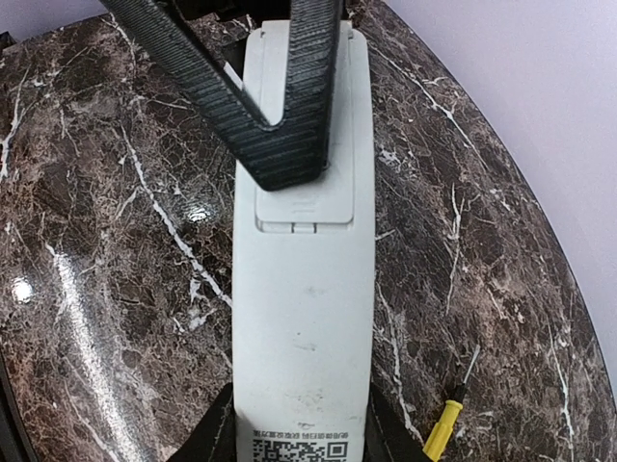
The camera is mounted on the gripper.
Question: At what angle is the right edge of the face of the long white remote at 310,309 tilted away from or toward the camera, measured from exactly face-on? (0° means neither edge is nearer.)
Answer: 2 degrees away from the camera

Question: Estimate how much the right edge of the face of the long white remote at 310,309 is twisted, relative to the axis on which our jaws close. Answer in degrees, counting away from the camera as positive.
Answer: 0

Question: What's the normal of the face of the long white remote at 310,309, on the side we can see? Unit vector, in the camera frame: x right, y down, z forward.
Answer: x=0.03, y=-0.11, z=-0.99

